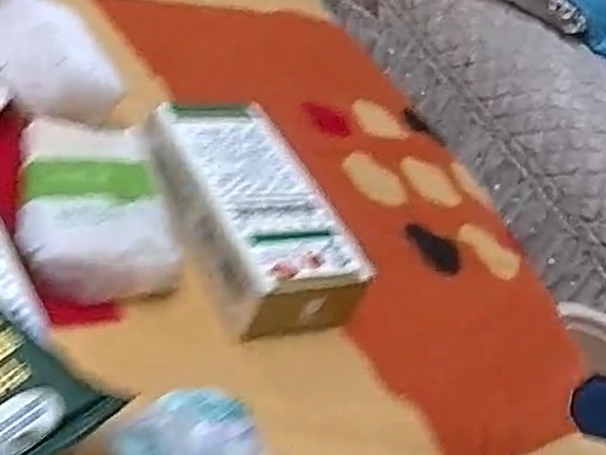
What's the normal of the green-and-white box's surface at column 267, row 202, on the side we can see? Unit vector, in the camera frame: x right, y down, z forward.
(0.40, -0.70, -0.59)

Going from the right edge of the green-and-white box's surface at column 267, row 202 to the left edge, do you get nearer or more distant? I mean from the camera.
Nearer

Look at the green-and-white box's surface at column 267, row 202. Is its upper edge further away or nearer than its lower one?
Further away

